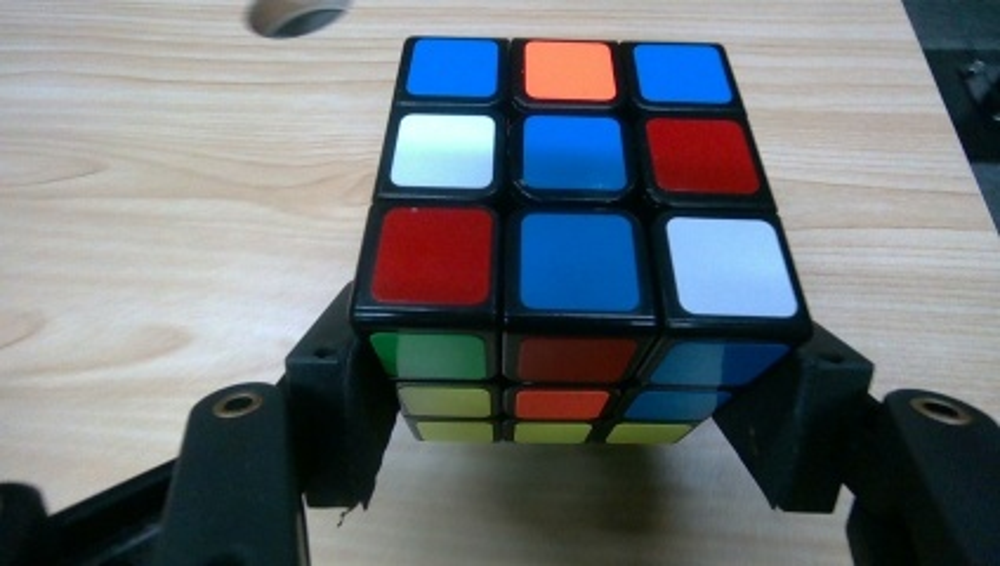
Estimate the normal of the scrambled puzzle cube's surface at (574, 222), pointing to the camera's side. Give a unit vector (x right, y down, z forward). (-0.01, -0.44, -0.90)
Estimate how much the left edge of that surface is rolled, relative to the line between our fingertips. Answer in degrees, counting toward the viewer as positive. -1
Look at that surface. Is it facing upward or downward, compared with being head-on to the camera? upward
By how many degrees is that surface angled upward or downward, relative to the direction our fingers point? upward by 44 degrees
